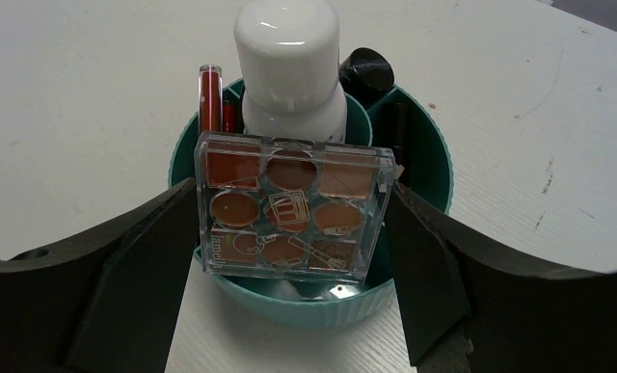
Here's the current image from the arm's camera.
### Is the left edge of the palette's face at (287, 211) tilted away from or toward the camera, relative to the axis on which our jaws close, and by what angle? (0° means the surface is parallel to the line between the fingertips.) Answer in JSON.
{"direction": "toward", "degrees": 1}

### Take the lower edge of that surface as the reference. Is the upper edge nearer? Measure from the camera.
yep

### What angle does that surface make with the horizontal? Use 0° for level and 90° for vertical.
63°

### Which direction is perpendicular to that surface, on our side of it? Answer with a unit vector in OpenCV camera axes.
x=0.01, y=0.55, z=-0.84

